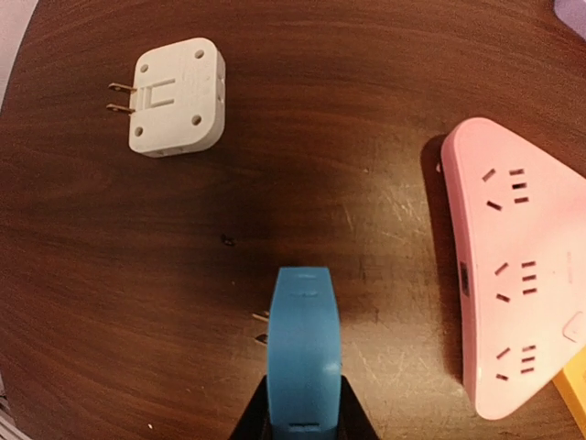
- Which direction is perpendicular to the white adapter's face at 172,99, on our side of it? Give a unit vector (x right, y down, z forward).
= [-0.12, 0.00, -0.99]
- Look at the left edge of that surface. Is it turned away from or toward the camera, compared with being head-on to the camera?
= Away
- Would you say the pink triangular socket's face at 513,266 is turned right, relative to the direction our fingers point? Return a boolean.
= False
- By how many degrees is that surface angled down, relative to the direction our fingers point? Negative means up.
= -22
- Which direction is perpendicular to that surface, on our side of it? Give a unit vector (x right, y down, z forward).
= [-0.29, 0.02, -0.96]
